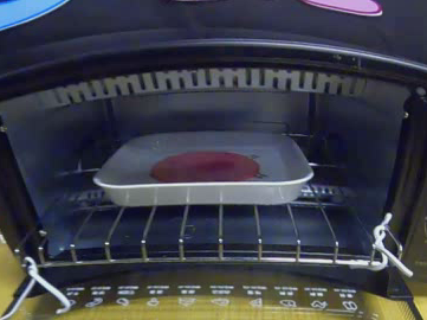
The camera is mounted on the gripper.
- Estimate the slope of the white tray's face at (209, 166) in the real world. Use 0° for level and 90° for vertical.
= 1 deg.
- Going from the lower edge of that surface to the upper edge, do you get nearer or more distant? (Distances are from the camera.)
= More distant.
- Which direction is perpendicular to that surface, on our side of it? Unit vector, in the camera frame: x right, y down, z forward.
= x=-0.05, y=-0.93, z=-0.37
